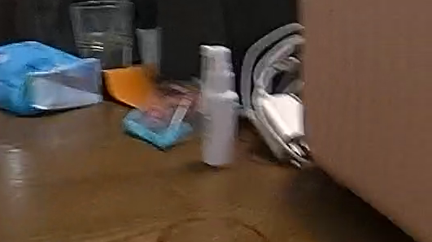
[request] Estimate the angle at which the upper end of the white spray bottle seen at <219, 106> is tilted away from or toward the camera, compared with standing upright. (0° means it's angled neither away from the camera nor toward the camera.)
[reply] Away from the camera by 8°.
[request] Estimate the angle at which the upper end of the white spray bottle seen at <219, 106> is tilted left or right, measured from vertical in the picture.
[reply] Left by 3°.
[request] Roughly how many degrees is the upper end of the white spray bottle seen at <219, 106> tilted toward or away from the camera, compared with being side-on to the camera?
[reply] Toward the camera by 6°.
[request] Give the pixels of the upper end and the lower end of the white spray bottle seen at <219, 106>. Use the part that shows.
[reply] <215, 45> and <220, 166>
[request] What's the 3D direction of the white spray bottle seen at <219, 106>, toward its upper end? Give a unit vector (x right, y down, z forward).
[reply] [-0.04, -0.99, -0.13]
